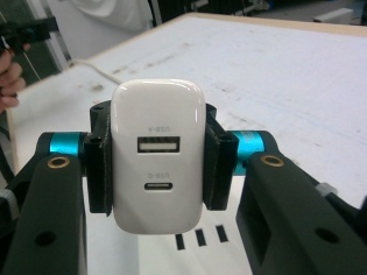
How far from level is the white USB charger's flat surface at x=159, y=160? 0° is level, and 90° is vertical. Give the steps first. Normal (right, down, forward): (0.17, 0.12, -0.98)
Up: (-0.16, -0.76, -0.63)
Result: 60°
